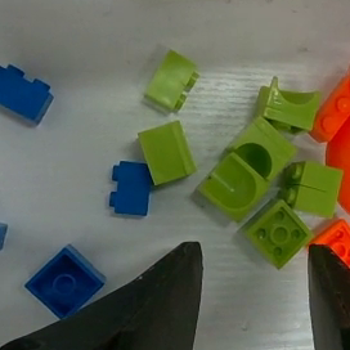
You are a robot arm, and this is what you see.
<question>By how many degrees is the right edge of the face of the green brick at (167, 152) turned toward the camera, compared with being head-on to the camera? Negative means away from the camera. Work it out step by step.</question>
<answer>Normal (right, down, forward): (0.04, 0.03, -1.00)
Result: -2</answer>
